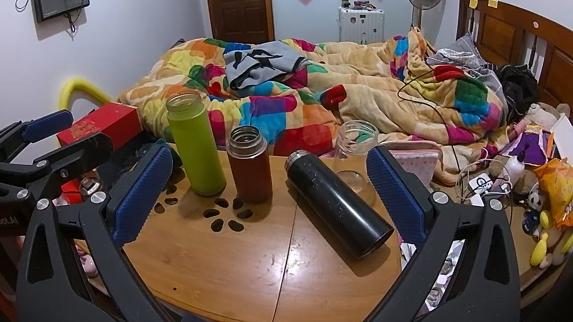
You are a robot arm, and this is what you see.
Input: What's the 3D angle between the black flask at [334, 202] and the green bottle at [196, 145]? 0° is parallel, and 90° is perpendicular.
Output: 88 deg
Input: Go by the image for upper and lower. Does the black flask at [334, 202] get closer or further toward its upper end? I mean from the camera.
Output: Further
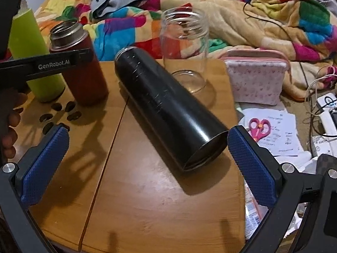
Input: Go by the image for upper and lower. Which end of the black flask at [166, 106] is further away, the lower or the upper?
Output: The upper end
